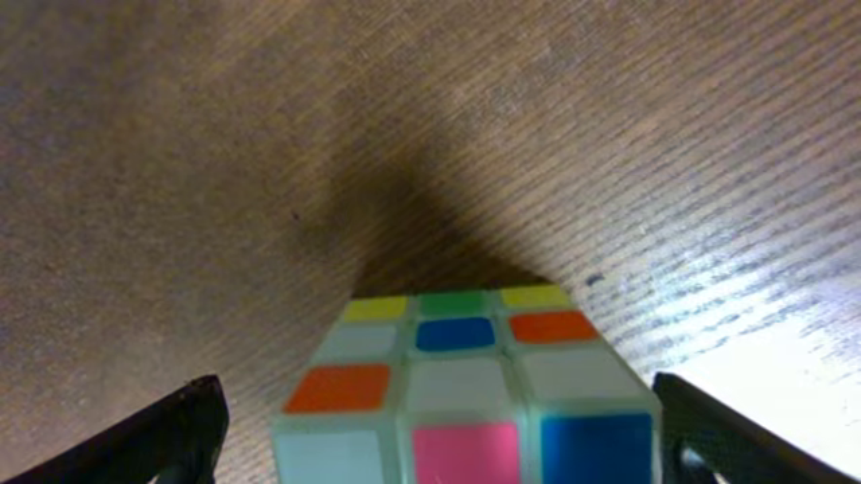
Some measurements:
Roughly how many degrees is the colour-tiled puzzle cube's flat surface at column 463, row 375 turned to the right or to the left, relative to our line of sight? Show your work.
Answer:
Normal (right, down, forward): [-0.08, -0.97, -0.21]
Result: Left by 6 degrees.
